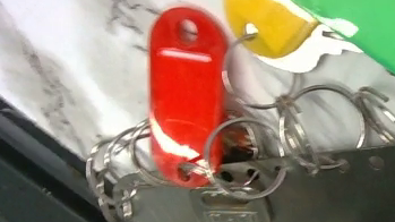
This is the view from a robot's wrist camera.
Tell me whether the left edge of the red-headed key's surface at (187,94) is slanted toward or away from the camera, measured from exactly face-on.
Away.
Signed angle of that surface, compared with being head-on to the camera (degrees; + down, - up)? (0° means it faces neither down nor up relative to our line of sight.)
8
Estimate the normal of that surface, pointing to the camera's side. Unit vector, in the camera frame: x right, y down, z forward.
(-0.44, 0.15, -0.89)
